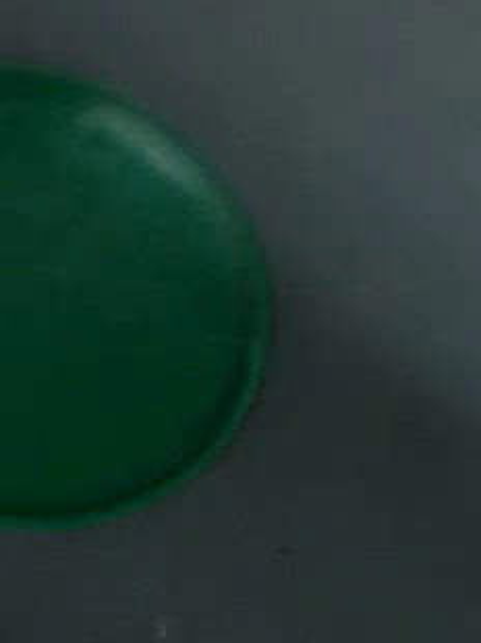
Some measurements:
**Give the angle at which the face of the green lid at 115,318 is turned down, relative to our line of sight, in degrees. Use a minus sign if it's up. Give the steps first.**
Normal (right, down, forward): (-0.17, 0.15, -0.97)
Result: 9

